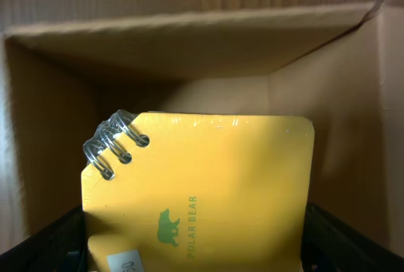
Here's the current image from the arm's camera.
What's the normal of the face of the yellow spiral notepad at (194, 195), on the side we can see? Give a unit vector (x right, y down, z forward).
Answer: (0.08, 0.12, -0.99)
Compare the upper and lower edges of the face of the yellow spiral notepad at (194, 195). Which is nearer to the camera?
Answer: the upper edge
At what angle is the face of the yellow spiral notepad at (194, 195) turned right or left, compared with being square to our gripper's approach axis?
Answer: right by 3°
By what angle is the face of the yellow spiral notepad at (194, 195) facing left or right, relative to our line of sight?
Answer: right by 3°
